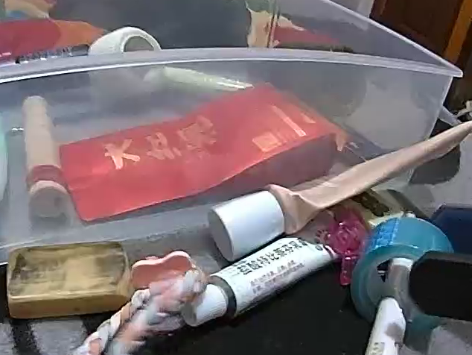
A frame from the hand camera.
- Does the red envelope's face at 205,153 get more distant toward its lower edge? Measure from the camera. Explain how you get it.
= Normal (right, down, forward): [0.50, 0.60, -0.63]
Result: Yes.
